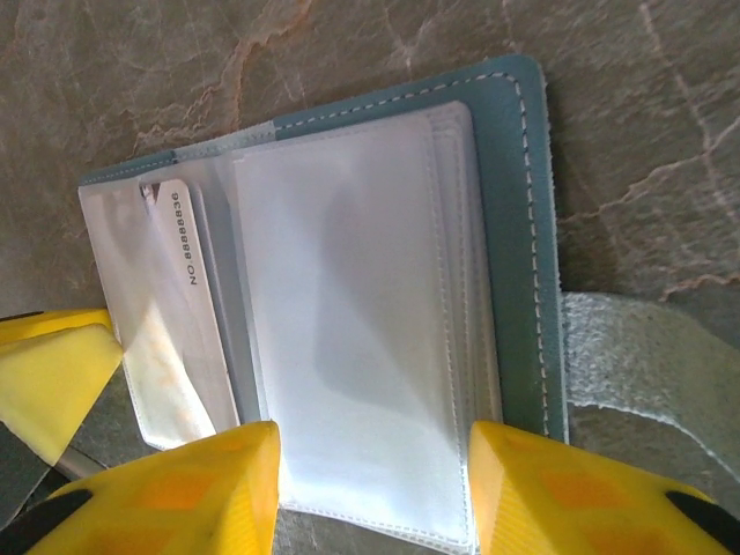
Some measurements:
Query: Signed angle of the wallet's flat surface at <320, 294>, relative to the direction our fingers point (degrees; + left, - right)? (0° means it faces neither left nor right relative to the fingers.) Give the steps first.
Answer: Normal (right, down, forward): [-0.51, 0.24, -0.82]
Fingers: [0.01, -0.44, 0.90]
Result: 31
